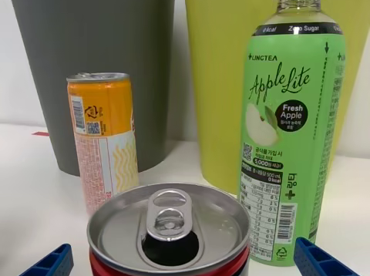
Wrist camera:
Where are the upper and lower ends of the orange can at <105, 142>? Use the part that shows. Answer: <99, 72> and <111, 210>
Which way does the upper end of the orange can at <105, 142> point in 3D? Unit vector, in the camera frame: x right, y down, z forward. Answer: [0.01, -0.95, -0.30]
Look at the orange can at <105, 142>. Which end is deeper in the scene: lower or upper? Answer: lower
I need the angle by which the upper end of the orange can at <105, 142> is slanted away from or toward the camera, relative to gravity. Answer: toward by 1°
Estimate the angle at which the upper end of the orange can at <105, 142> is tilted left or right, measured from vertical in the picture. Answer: left by 5°
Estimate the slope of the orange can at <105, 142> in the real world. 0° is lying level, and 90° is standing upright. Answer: 88°
